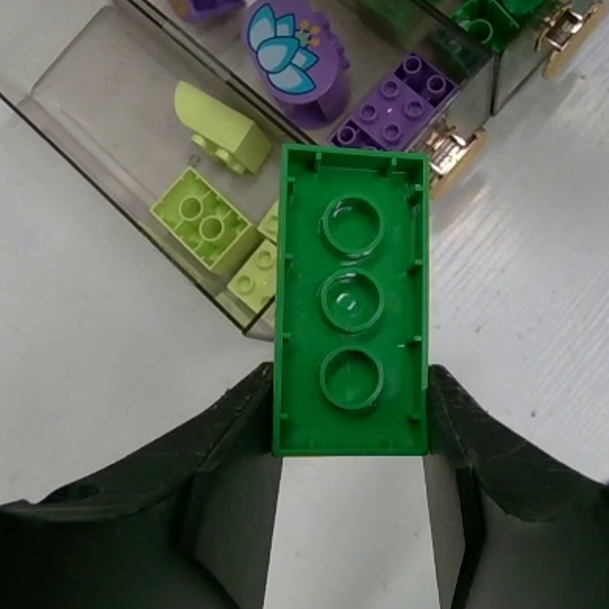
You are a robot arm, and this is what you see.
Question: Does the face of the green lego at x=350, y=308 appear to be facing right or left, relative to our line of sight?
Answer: Right

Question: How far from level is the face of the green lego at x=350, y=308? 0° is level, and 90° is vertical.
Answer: 19°

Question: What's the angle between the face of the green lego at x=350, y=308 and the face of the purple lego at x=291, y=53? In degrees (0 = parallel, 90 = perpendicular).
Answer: 18°

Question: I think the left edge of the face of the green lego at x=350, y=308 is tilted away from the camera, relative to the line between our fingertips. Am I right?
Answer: No

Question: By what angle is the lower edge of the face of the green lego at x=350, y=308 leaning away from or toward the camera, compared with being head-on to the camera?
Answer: 10° toward

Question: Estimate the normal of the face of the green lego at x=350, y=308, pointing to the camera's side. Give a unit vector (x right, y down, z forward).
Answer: [0.08, -0.17, -0.98]

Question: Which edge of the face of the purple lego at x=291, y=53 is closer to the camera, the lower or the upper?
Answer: Lower

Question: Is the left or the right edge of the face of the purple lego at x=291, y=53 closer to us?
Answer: Right

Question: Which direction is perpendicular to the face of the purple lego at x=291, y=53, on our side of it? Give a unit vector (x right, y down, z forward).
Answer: [-0.23, -0.11, -0.97]

